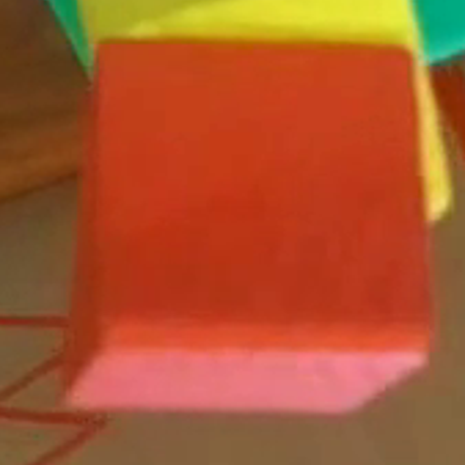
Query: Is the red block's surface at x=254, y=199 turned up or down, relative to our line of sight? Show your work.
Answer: Normal (right, down, forward): x=-0.01, y=-0.54, z=-0.84
Result: up
